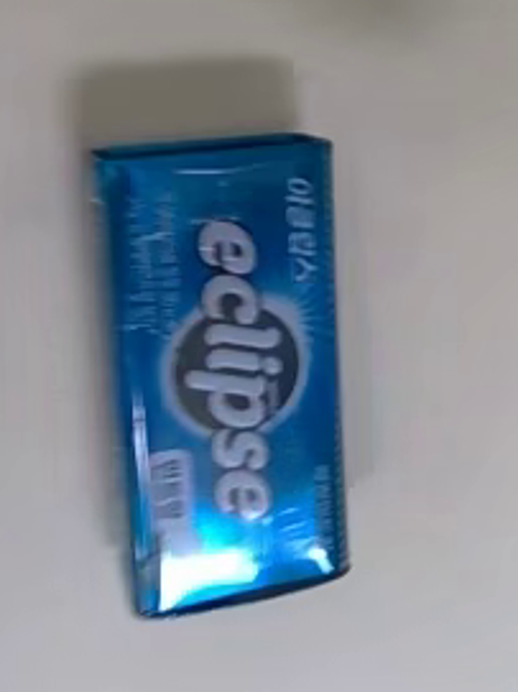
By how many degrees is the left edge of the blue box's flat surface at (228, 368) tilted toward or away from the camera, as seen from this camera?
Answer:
15 degrees toward
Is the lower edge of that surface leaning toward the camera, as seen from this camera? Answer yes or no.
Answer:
No
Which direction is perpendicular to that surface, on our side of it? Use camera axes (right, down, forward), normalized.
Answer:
[0.28, 0.27, -0.92]
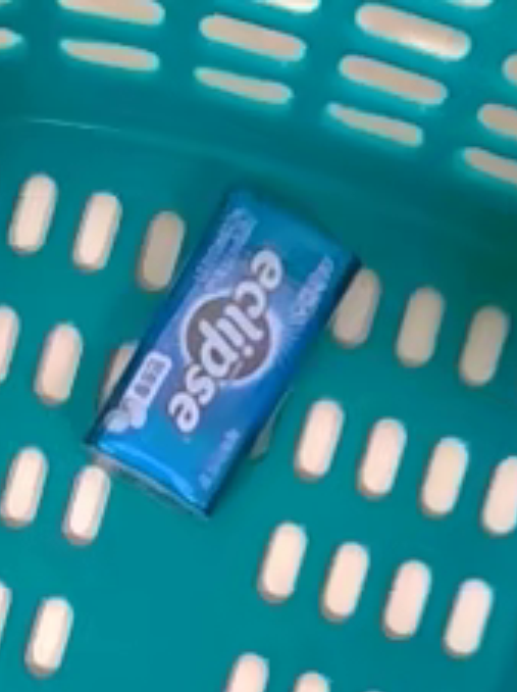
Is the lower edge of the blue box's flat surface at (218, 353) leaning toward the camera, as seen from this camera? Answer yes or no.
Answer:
Yes
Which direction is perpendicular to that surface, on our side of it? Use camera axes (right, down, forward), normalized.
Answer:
[0.12, -0.27, -0.96]
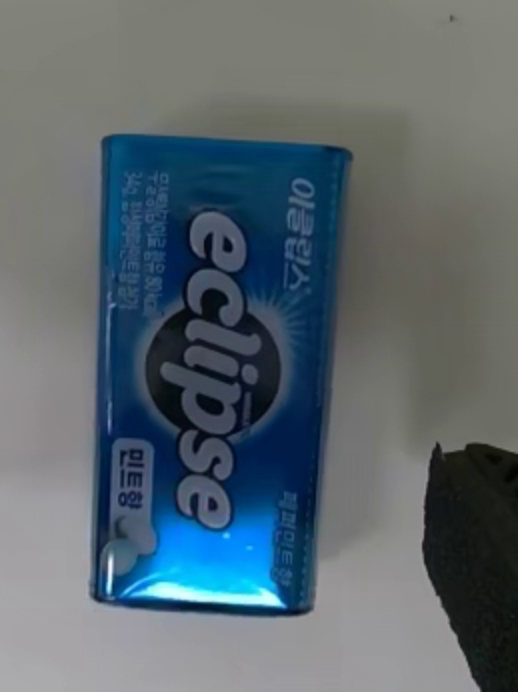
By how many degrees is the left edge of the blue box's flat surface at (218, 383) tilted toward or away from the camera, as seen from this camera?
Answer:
0 degrees
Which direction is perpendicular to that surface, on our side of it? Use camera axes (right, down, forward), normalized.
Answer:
[0.05, 0.09, -0.99]
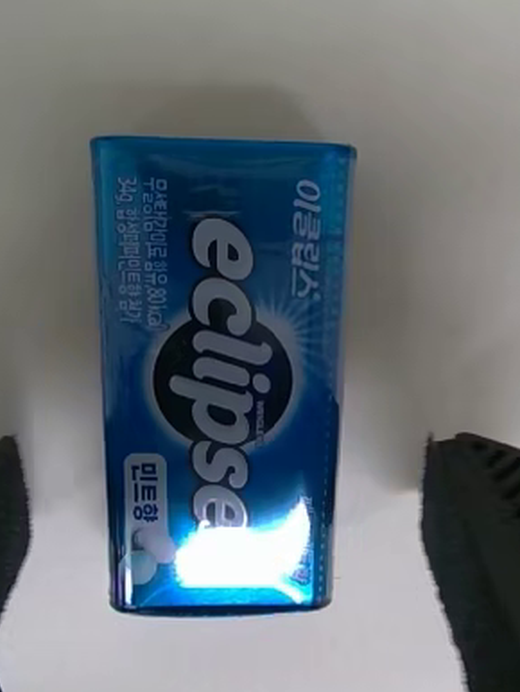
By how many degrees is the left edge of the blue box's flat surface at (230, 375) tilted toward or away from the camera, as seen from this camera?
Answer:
2 degrees toward
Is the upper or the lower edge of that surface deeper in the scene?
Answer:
Lower
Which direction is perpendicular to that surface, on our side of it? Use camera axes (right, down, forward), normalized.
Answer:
[0.07, 0.18, -0.98]
